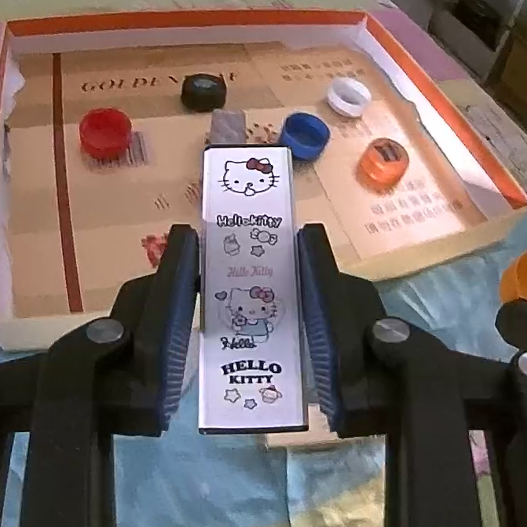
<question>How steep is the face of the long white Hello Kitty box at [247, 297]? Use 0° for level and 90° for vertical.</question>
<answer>18 deg</answer>
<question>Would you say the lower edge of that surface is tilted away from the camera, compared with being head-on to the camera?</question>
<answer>no</answer>
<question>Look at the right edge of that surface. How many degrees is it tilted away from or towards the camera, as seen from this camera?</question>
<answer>3 deg away</answer>
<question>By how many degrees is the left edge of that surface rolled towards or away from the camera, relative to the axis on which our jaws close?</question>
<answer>2 deg towards</answer>
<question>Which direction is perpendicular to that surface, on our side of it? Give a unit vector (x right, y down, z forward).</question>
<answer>[0.08, -0.26, -0.96]</answer>
